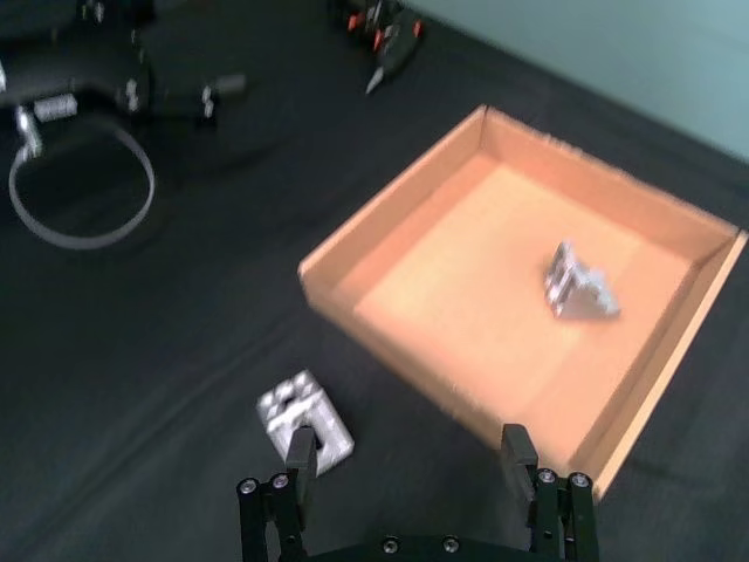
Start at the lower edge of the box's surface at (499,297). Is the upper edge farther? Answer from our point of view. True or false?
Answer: true
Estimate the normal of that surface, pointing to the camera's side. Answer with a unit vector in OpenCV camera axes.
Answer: [-0.02, -0.55, -0.83]
